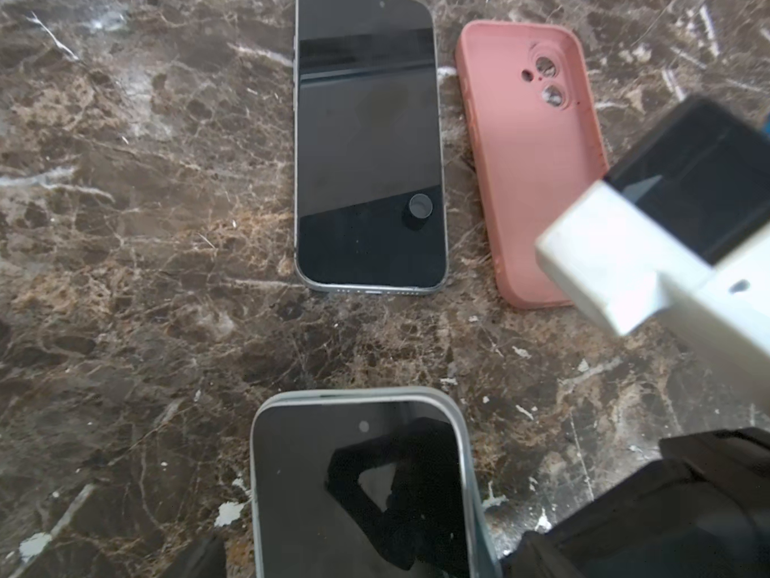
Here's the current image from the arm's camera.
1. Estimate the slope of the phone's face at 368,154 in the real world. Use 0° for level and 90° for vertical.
1 degree.
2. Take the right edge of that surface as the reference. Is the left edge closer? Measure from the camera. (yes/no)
Yes.
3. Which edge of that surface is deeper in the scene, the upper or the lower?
Upper.
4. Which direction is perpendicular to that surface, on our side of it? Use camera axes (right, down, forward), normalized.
[0.25, -0.30, -0.92]
